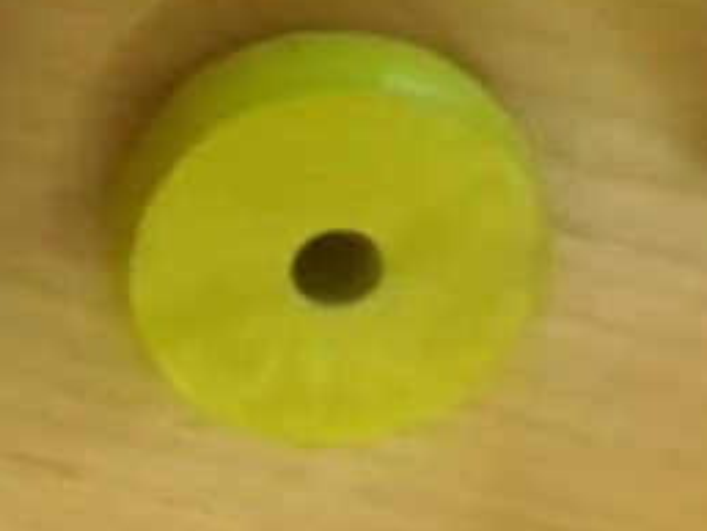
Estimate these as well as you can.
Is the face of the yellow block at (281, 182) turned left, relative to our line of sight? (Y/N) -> N
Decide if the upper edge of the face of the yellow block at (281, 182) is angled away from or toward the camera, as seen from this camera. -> Toward.
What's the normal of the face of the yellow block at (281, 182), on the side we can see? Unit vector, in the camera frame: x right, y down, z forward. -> [0.17, 0.50, -0.85]
